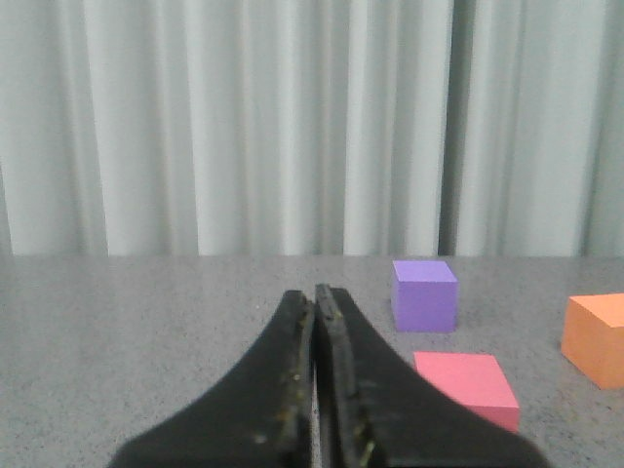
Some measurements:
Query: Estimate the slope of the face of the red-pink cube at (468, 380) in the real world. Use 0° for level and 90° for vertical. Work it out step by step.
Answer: Normal (right, down, forward): [0.00, -0.95, -0.32]
Up: [-0.01, -0.95, -0.31]
Result: 1°
